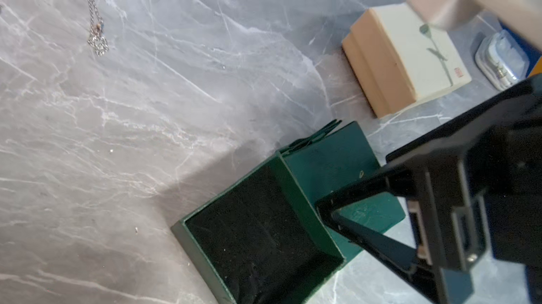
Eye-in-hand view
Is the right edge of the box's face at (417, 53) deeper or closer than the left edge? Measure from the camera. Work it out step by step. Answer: Normal (right, down, forward): [0.51, -0.38, -0.77]
Result: deeper
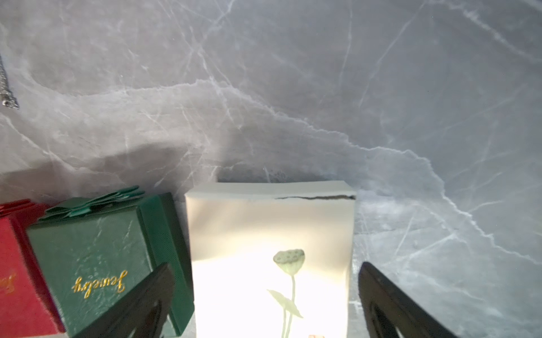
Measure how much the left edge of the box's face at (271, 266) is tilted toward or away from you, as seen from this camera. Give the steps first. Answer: Normal (right, down, forward): [-0.10, 0.18, -0.98]
Result: away by 7°
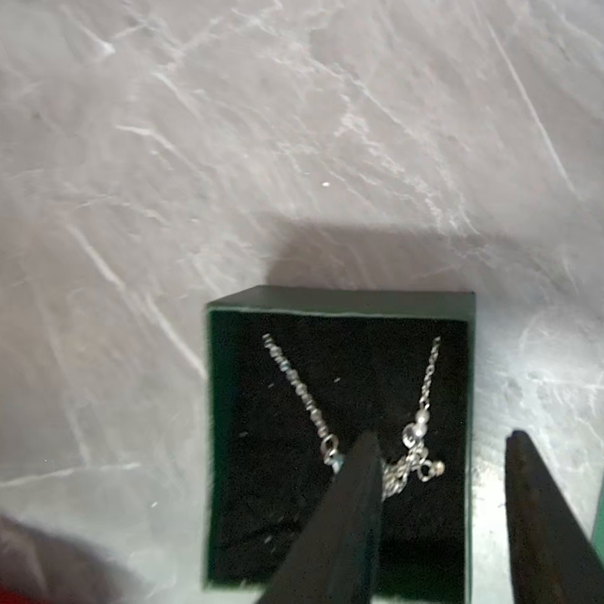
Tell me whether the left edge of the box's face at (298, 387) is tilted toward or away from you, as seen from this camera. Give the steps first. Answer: Normal (right, down, forward): [-0.31, 0.17, -0.94]
Result: away
